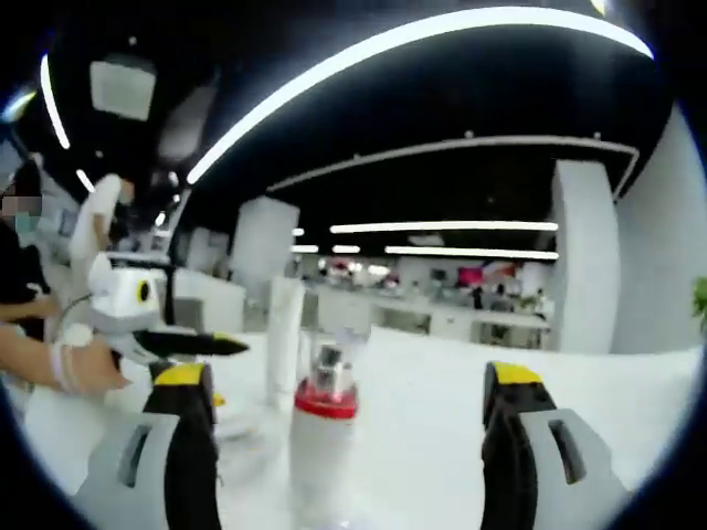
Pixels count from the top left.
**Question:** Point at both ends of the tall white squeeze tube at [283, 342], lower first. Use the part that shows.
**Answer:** [280, 407] and [289, 278]

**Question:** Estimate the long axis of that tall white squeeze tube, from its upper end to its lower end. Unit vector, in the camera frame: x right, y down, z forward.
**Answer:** [-0.10, 0.99, -0.12]

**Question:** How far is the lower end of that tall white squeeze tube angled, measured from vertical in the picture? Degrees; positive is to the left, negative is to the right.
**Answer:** 4

